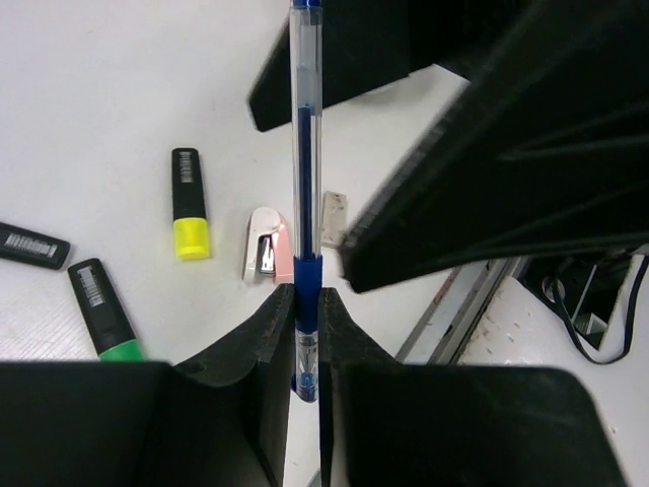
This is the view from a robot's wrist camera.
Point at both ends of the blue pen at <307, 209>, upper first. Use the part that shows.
<307, 0> and <306, 401>
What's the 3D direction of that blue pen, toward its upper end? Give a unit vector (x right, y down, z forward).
x=0.02, y=-0.93, z=-0.37
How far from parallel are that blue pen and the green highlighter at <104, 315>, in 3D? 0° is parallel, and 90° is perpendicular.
48 deg
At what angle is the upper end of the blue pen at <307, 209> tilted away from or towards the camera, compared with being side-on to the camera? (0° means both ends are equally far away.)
Towards by 21 deg
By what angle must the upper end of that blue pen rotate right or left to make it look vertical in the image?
0 deg
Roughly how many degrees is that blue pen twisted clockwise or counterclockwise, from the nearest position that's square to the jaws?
Clockwise by 1 deg
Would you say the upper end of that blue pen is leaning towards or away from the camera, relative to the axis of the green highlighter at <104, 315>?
Towards
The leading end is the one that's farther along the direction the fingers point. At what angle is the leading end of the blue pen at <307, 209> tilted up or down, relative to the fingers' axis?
Up by 62 deg
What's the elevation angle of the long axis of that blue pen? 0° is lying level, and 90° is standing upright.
42 deg
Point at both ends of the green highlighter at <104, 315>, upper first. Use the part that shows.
<82, 262> and <126, 367>
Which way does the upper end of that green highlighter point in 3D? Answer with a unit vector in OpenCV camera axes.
x=-0.50, y=-0.83, z=0.24
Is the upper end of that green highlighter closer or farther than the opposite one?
Farther
